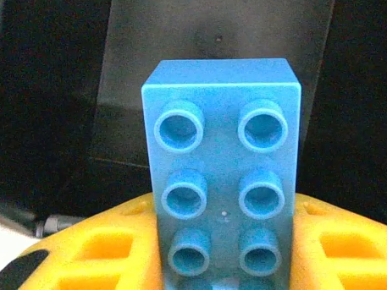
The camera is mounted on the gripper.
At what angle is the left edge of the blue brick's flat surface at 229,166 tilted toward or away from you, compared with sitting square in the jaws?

Away by 1°.

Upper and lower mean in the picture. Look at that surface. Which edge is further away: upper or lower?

Lower.

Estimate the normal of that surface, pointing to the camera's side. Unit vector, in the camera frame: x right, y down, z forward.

x=-0.09, y=0.44, z=-0.89

